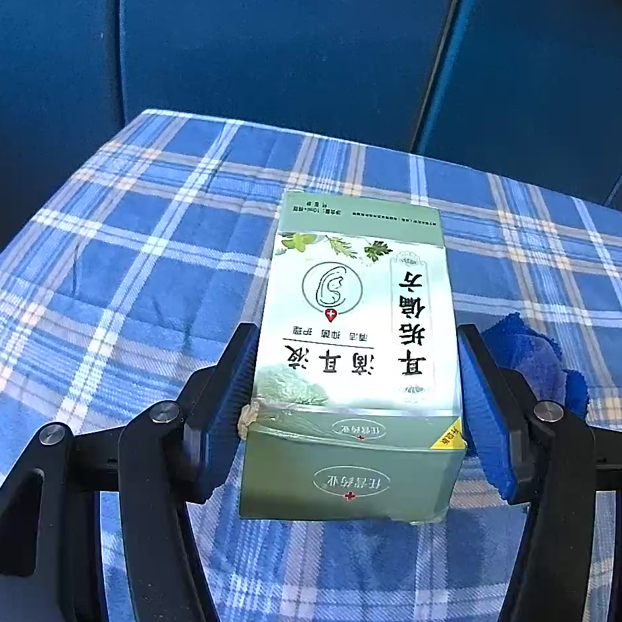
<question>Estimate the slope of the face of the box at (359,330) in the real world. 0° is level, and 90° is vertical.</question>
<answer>9 degrees</answer>
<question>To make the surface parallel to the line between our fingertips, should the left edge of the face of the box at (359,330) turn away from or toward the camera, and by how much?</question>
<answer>Turn it away from the camera by 8 degrees</answer>
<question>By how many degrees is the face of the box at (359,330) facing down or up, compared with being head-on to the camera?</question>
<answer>Up by 26 degrees</answer>
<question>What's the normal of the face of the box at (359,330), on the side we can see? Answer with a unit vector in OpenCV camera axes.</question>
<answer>[0.05, -0.48, -0.88]</answer>
